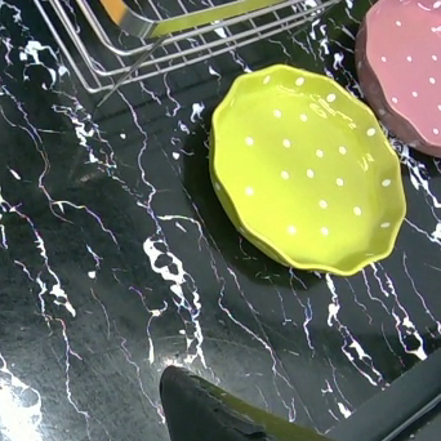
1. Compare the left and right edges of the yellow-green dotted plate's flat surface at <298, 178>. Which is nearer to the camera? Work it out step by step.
Normal (right, down, forward): x=0.55, y=-0.37, z=-0.75
Result: the left edge
